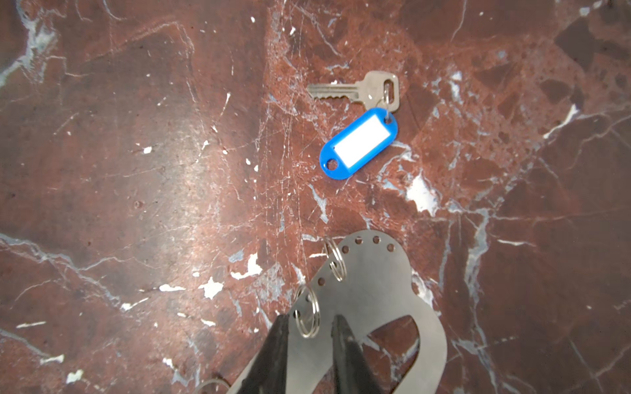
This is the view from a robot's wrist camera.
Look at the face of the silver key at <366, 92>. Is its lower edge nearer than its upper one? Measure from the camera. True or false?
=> true
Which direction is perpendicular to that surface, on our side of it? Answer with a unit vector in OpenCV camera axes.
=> (0.00, -0.17, -0.99)
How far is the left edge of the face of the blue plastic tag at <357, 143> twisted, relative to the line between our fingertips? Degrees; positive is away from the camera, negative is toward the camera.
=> 3
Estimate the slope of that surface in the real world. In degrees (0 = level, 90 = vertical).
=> 2°
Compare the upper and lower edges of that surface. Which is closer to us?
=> lower
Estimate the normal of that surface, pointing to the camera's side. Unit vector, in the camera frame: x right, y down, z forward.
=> (-0.01, -0.10, -0.99)
